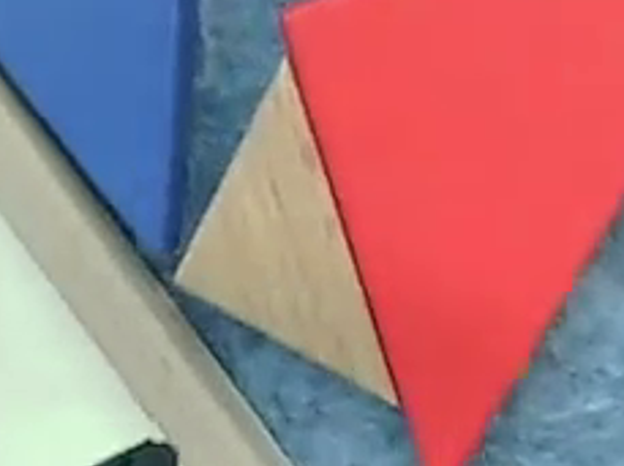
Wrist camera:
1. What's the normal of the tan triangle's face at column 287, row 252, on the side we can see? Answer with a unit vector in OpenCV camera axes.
[-0.19, 0.25, -0.95]
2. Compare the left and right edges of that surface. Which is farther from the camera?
Left.
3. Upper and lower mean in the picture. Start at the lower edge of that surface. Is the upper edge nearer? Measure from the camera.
Yes.
